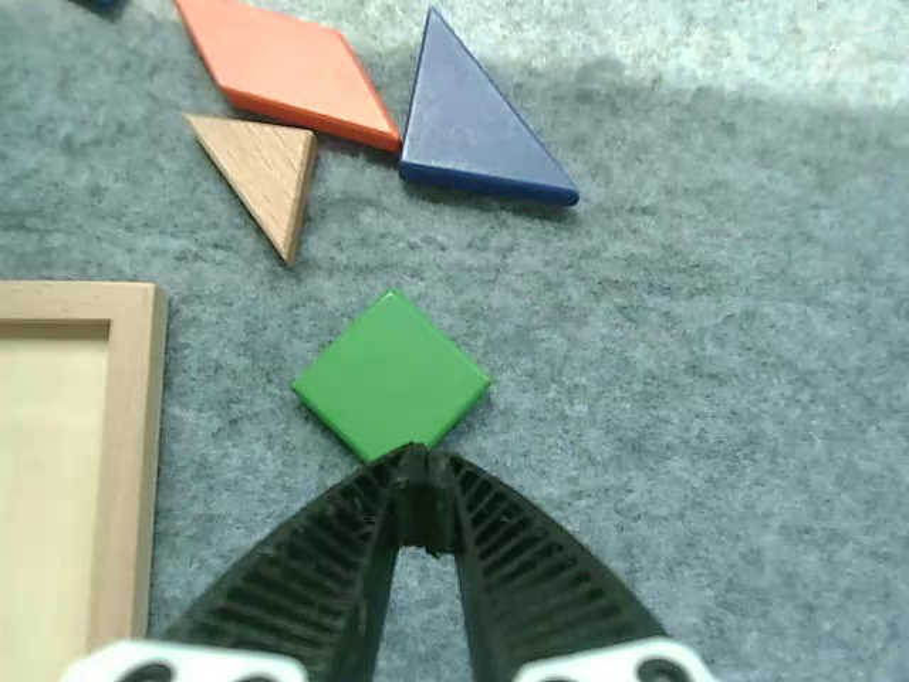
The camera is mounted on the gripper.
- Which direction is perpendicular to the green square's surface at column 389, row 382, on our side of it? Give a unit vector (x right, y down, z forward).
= (0.01, -0.18, -0.98)
